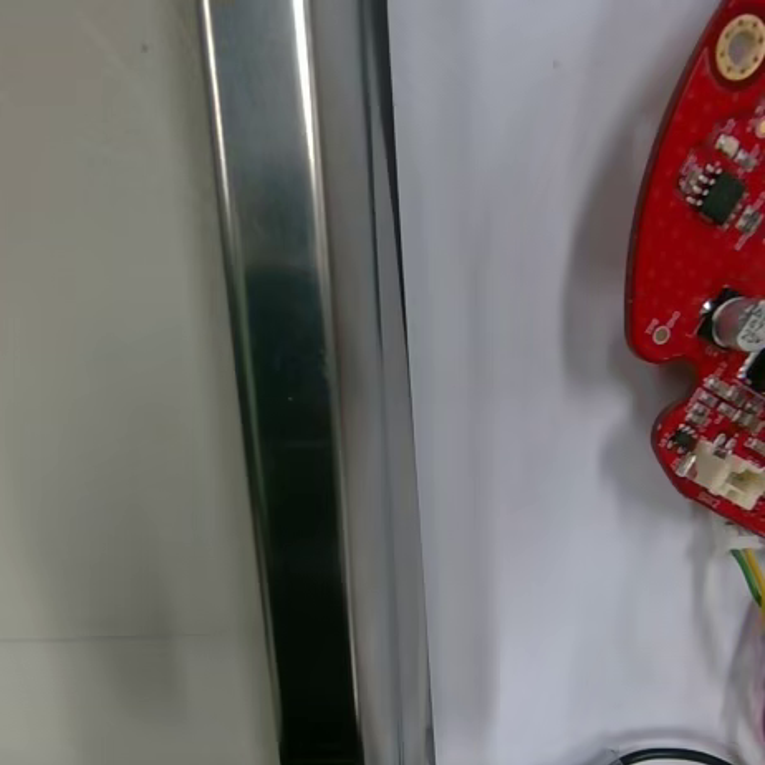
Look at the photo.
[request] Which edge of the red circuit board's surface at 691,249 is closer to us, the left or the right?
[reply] The left edge
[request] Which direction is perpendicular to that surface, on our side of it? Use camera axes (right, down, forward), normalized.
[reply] x=0.13, y=0.18, z=-0.98
